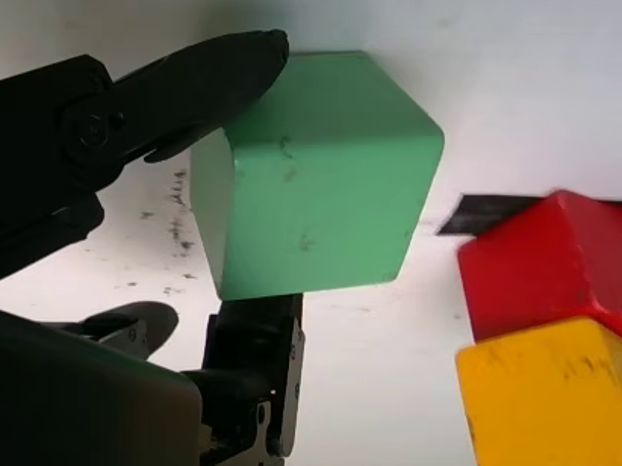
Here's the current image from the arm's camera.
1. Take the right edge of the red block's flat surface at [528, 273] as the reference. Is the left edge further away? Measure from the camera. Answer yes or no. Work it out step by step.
Normal (right, down, forward): [-0.86, -0.25, -0.44]
Result: yes
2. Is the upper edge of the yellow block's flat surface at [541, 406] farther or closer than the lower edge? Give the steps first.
Normal (right, down, forward): [-0.65, -0.32, -0.69]
Result: farther
